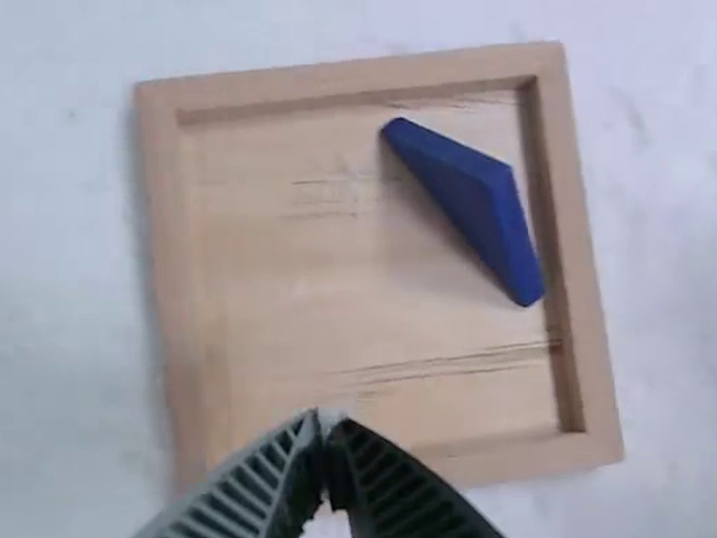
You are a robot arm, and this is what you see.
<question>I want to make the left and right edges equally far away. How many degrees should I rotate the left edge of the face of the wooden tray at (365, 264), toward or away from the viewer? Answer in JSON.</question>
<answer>{"turn": "away", "degrees": 6}</answer>
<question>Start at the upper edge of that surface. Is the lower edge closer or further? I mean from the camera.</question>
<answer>Closer.</answer>
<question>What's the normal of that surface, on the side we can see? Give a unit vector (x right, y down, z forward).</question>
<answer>x=0.08, y=-0.17, z=-0.98</answer>
